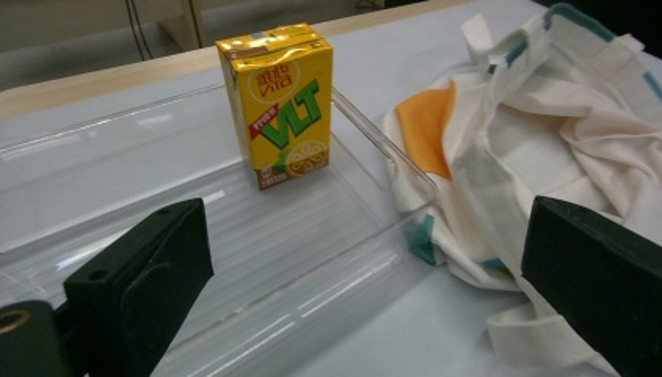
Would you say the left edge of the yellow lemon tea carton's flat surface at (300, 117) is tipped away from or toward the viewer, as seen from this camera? toward
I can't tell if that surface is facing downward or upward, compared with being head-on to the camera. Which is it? down
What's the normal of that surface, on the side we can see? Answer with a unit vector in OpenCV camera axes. [0.48, 0.69, -0.54]
